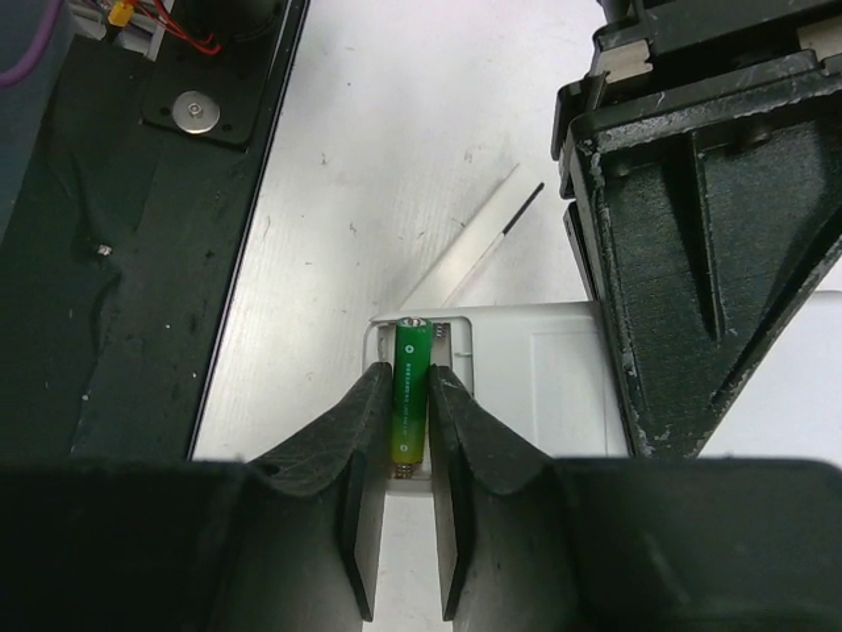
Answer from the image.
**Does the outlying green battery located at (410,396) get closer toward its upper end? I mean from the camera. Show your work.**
Ends: upper (414,317); lower (406,477)
Axis, lower to upper (right, down, forward): x=0.05, y=-0.99, z=-0.12
Result: yes

